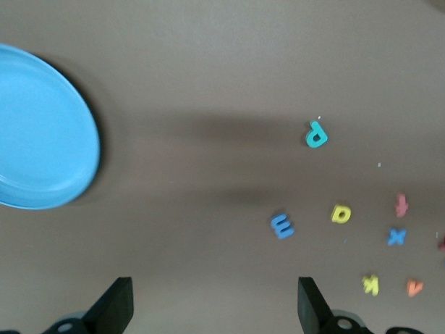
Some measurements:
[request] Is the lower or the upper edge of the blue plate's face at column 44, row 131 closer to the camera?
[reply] upper
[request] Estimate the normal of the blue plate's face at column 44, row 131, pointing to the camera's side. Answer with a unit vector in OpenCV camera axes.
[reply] (-0.03, 0.31, -0.95)
